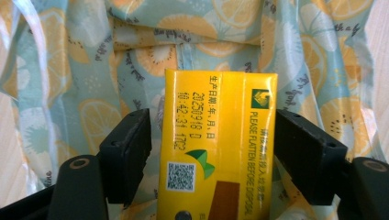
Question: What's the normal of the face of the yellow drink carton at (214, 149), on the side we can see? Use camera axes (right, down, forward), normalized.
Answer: [-0.01, 0.00, -1.00]

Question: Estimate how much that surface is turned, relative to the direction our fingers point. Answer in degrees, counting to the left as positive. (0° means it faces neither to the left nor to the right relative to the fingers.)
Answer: 1

